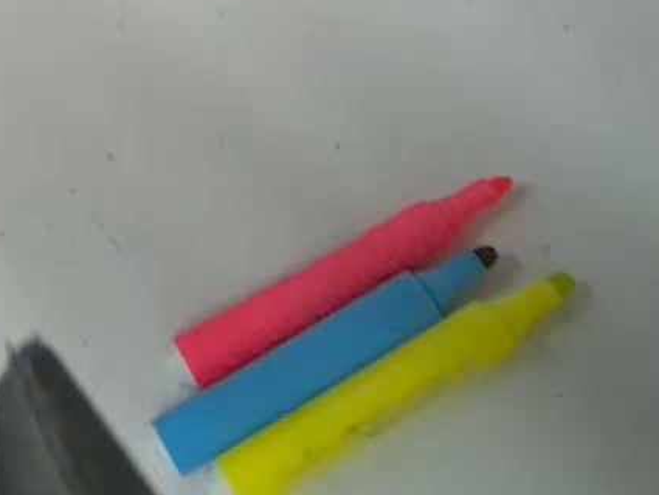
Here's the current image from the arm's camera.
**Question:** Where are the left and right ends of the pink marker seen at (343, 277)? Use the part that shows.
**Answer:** (186, 365) and (512, 182)

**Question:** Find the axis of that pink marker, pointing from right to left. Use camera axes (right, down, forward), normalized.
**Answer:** [-0.83, 0.51, -0.21]

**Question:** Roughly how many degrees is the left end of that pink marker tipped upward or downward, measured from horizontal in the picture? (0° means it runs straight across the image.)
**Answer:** down by 29°

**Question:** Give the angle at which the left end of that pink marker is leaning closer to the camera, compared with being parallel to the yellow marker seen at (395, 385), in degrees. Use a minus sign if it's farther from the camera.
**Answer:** 0

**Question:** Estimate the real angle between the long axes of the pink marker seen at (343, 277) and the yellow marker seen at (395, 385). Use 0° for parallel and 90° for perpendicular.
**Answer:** 2°

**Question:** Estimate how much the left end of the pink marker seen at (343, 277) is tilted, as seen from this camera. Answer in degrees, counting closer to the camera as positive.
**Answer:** 12

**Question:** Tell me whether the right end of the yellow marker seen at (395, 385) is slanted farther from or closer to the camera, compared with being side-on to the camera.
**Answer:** farther

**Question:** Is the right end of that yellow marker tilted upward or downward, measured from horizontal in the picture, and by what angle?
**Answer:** up by 32°

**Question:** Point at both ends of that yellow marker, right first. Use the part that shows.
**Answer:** (569, 276) and (231, 488)

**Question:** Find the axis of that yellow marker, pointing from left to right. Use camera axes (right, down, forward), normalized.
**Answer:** [0.81, -0.55, 0.20]

